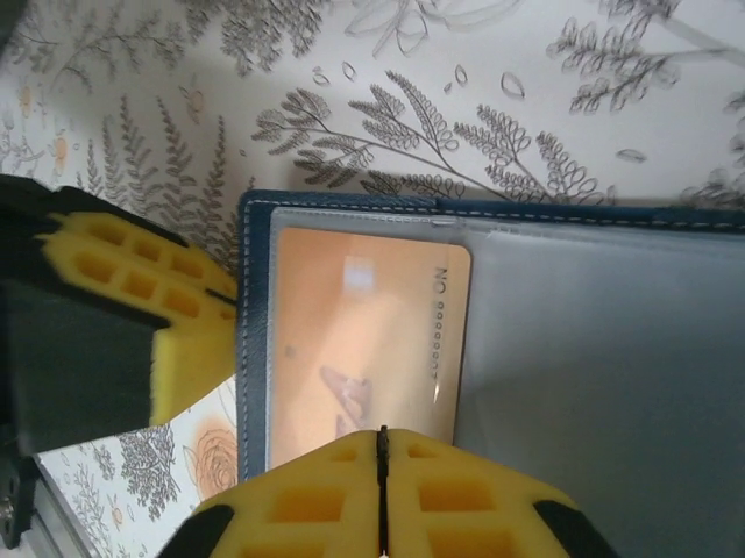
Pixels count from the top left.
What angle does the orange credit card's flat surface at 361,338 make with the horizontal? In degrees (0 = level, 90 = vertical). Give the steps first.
Normal (right, down, forward): [-0.48, 0.08, -0.87]
Up: [-0.59, 0.06, -0.80]
Result: 8°
